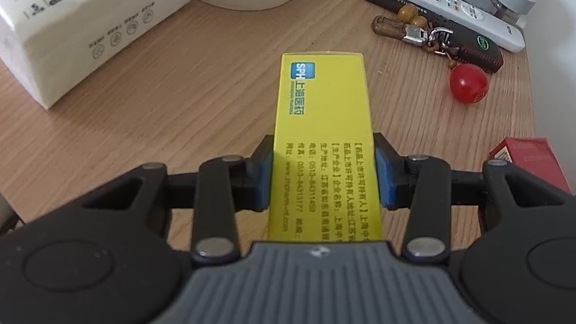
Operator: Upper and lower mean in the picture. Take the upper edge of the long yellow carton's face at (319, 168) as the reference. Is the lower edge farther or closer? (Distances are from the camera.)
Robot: Closer.
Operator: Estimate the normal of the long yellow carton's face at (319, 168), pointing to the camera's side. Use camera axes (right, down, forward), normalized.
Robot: [-0.08, -0.37, -0.93]
